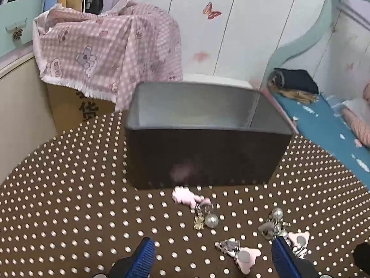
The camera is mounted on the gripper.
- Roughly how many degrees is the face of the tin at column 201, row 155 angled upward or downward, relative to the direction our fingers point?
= Down by 37°.
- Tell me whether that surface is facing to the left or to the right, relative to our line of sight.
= Right.
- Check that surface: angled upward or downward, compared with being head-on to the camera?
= Down.
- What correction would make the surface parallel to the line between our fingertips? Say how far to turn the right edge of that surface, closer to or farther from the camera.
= Turn it closer to the camera by 11°.
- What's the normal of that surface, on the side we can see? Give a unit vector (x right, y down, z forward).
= [0.10, 0.60, -0.80]
